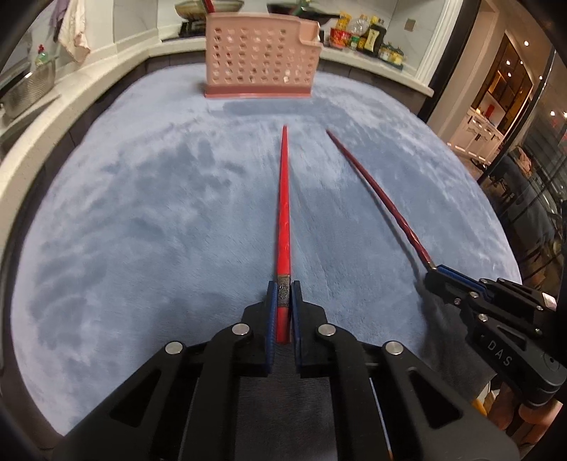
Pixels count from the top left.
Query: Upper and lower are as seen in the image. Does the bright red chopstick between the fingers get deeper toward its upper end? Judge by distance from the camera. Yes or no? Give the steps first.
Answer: Ends: upper (284, 125); lower (283, 343)
Axis, lower to upper (right, down, forward): x=0.00, y=-0.80, z=0.60
Result: yes
